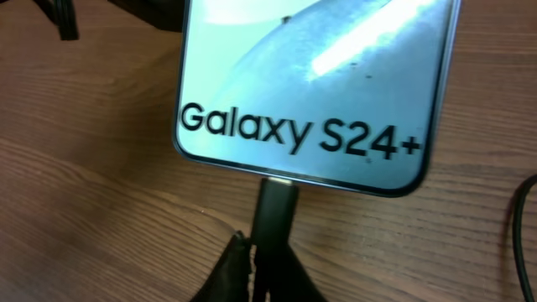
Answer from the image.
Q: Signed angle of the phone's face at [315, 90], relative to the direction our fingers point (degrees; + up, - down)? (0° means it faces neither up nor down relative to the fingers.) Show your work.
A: Normal (right, down, forward): [-0.25, 0.04, -0.97]
Fingers: [0.00, -0.42, 0.91]
Result: 22
